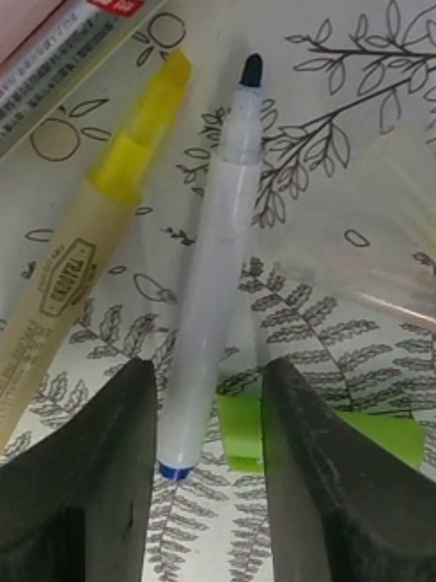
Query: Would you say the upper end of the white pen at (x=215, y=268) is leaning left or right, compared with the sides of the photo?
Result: right
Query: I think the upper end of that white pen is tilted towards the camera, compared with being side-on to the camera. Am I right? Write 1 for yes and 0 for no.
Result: 1
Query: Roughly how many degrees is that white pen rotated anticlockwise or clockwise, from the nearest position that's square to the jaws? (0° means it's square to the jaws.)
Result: clockwise by 11°
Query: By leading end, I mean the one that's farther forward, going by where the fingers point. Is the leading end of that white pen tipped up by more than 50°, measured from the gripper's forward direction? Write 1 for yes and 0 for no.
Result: 1
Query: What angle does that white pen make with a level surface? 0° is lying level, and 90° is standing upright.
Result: 2°
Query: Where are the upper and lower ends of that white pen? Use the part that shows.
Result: (x=258, y=55) and (x=172, y=479)
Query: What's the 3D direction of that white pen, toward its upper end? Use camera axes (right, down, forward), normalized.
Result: [0.18, -0.84, -0.52]
